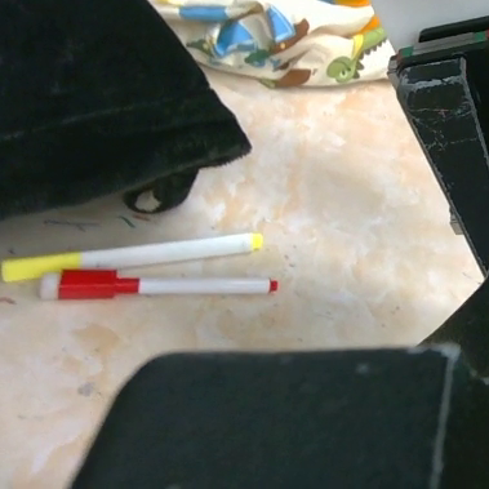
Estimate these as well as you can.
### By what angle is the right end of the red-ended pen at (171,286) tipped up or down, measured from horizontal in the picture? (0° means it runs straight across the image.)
0°

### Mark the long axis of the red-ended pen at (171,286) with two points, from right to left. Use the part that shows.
(277,286) and (40,285)

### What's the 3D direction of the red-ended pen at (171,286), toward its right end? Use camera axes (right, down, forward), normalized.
(0.98, 0.08, 0.18)

